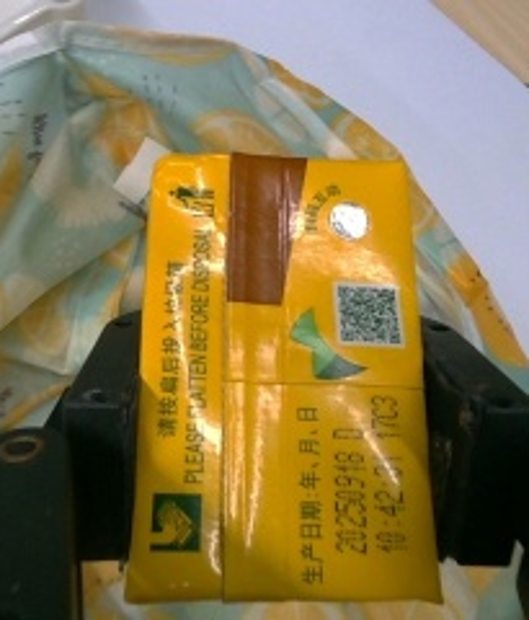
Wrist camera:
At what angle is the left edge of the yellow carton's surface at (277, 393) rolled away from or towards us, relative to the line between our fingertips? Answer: 1° towards
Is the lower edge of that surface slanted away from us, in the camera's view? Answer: No
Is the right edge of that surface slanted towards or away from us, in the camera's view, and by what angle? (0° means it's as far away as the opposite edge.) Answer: 7° away
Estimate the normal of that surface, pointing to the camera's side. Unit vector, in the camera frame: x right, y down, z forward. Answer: x=0.10, y=-0.29, z=-0.95
